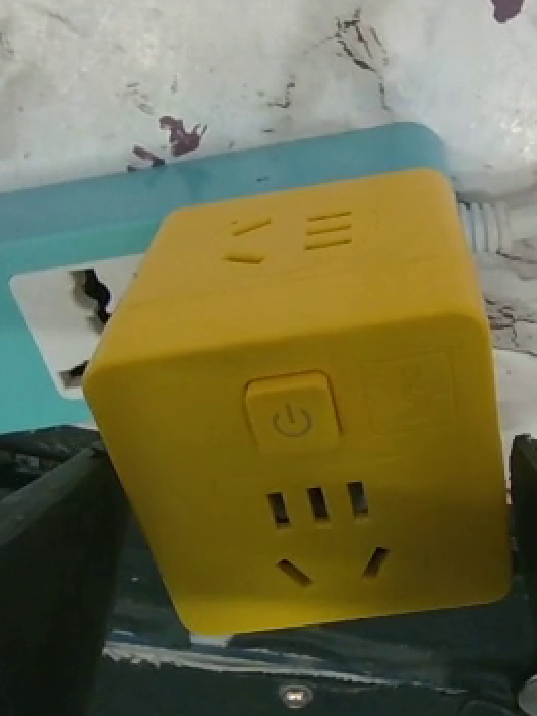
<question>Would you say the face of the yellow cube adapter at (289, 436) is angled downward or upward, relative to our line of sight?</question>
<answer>down</answer>
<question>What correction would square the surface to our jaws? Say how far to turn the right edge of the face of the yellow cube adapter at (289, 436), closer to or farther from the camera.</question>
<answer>turn it closer to the camera by 2°</answer>
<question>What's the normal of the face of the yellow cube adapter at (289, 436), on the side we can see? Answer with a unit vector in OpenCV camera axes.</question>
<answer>[-0.07, 0.51, -0.86]</answer>
